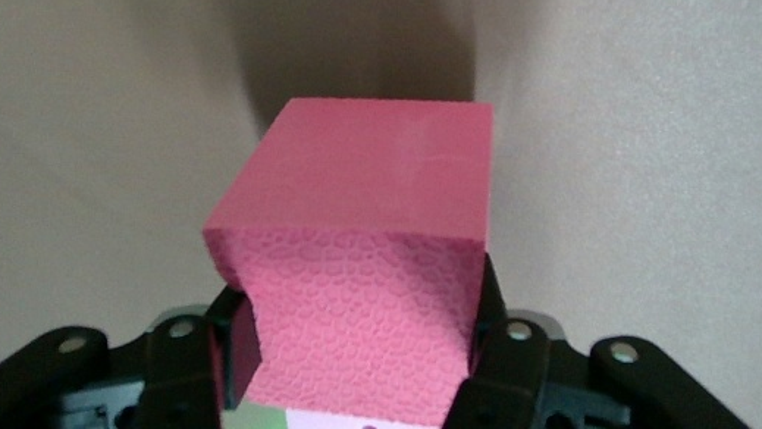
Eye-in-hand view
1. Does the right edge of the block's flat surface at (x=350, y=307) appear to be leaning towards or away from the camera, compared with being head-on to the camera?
Towards
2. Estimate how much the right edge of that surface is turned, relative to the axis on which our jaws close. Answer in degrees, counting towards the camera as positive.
8
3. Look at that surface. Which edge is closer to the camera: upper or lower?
Upper
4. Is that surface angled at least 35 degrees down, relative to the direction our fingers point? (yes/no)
No
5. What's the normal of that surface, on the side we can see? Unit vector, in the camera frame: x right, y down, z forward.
x=-0.17, y=0.62, z=-0.77
